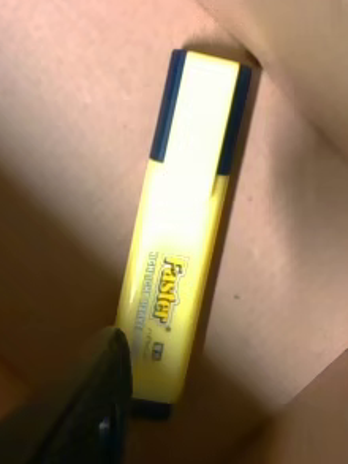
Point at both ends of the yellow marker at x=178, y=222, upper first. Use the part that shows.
x=211, y=55 and x=142, y=401
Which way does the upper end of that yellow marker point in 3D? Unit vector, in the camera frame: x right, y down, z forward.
x=0.18, y=-0.94, z=-0.28
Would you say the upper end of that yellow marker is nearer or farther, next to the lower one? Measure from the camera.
Nearer
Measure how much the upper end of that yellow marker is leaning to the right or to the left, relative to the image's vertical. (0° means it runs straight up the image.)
11° to the right
